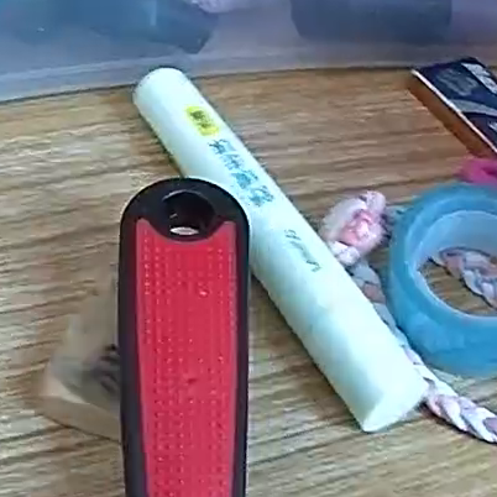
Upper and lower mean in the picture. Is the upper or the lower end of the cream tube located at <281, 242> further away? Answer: The upper end.
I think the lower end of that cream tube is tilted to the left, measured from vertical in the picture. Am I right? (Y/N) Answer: N
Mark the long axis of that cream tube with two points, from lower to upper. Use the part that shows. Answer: <403, 418> and <153, 70>
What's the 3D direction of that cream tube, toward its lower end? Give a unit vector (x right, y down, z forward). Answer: [0.48, 0.70, -0.52]
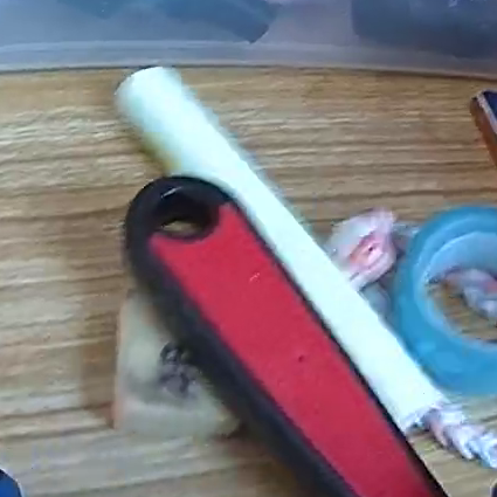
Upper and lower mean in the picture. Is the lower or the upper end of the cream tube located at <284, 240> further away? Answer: The upper end.
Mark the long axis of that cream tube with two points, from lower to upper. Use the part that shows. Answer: <430, 414> and <136, 69>
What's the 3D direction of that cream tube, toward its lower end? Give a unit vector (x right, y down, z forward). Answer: [0.58, 0.71, -0.40]
